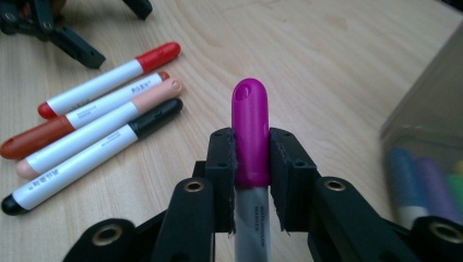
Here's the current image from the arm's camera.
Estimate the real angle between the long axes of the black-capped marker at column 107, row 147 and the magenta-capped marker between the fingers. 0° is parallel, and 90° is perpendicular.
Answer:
50 deg
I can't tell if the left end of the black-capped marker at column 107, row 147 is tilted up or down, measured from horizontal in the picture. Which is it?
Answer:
down
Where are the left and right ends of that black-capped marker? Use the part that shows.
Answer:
column 3, row 211 and column 181, row 102
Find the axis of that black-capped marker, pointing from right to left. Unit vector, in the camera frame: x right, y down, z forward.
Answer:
(-0.72, 0.55, -0.42)
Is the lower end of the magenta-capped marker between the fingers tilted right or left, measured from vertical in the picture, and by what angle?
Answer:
2 deg right
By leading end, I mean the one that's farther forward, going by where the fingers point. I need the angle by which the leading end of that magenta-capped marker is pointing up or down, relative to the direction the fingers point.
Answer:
55 deg up
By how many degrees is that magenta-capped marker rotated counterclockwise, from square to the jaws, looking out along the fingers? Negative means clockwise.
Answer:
1
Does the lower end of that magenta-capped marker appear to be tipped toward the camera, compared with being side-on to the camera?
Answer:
yes
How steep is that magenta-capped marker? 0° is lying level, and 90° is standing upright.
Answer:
17 deg
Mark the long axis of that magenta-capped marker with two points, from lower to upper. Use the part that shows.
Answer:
column 253, row 186 and column 249, row 78
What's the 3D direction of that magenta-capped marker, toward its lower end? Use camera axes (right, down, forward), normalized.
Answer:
(0.01, 0.96, -0.29)
